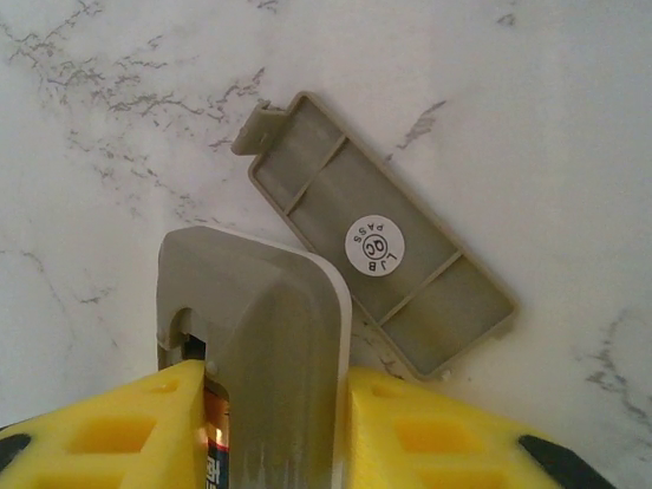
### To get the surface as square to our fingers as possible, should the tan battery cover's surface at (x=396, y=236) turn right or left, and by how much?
Turn it right by 38 degrees.

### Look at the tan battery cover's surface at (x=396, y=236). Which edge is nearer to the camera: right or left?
Right.

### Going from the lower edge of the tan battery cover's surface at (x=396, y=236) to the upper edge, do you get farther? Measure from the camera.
Nope.

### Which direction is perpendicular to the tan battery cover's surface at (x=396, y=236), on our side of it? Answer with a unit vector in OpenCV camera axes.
x=-0.52, y=0.20, z=-0.83

